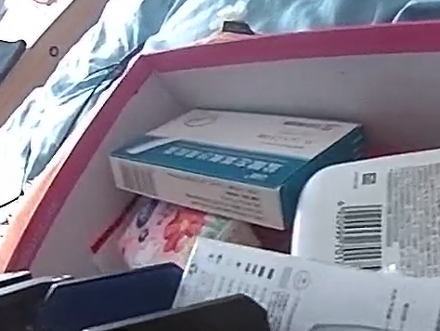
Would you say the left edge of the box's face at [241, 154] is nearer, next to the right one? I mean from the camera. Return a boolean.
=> False
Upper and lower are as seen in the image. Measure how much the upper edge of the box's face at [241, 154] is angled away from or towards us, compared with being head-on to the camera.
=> 65 degrees away.
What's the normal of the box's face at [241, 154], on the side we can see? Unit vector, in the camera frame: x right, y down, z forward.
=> [-0.23, -0.88, -0.42]
